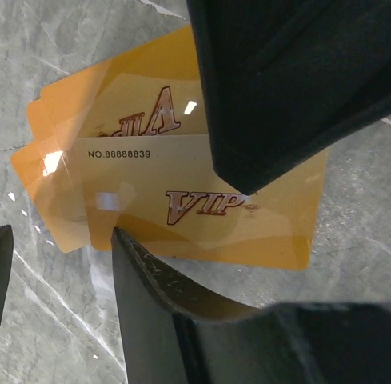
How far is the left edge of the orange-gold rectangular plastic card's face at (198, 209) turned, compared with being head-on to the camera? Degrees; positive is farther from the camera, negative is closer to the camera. 3
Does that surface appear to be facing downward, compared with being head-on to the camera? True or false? True
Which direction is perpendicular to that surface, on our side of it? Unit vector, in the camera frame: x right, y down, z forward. [-0.06, 0.35, -0.93]
